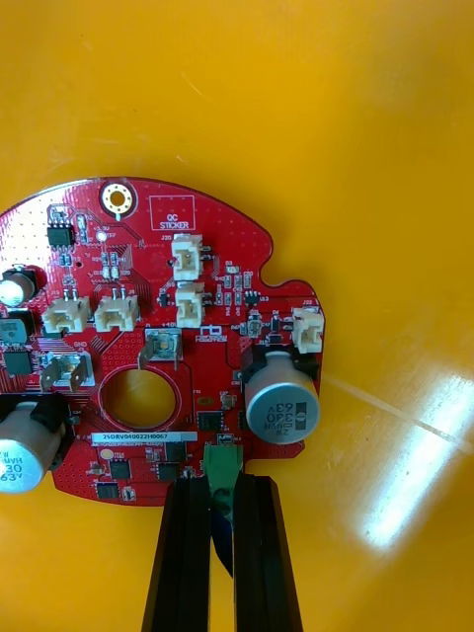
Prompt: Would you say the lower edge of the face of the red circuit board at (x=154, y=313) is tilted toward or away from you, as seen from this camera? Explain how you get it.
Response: Normal (right, down, forward): (0.07, 0.34, -0.94)
Result: Away.

